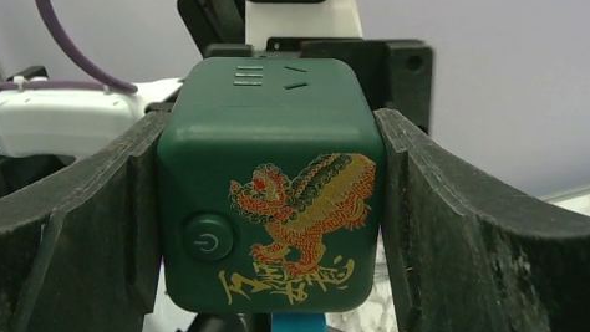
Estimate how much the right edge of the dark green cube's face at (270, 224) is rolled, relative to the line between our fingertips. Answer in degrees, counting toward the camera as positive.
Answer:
-1
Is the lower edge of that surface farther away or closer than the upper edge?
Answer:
farther away
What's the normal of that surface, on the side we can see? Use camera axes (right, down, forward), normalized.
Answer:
(0.01, 0.46, -0.89)
